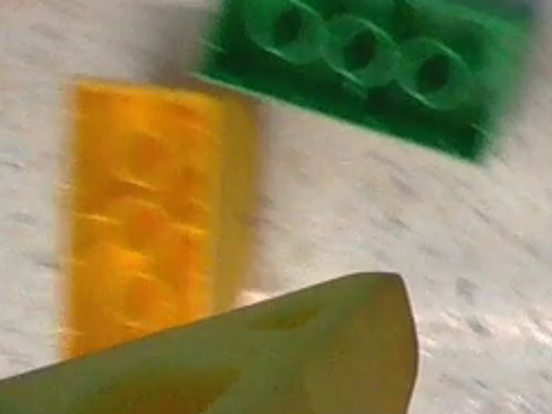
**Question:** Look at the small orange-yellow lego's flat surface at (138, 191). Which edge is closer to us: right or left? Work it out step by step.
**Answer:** Normal (right, down, forward): (-0.39, 0.36, -0.85)
Result: Right.

